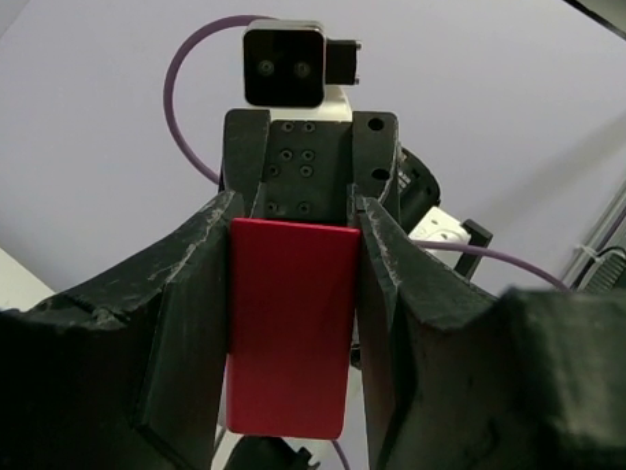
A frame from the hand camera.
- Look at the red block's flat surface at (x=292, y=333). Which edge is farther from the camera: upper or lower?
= The lower edge
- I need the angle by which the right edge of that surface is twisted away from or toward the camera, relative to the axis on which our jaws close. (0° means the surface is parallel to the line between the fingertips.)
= 0 degrees
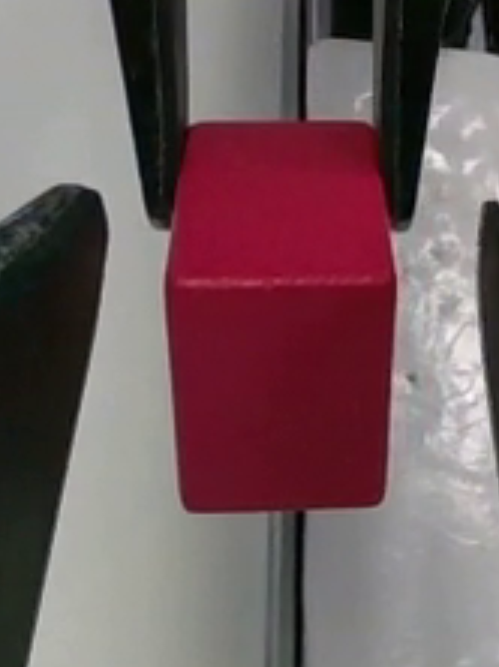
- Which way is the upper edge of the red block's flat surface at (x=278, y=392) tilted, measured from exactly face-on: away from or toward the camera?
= Toward the camera
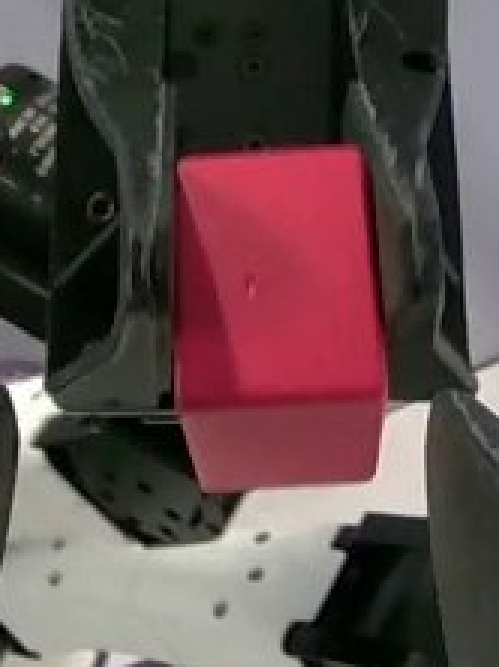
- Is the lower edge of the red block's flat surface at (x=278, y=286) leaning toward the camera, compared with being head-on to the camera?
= Yes
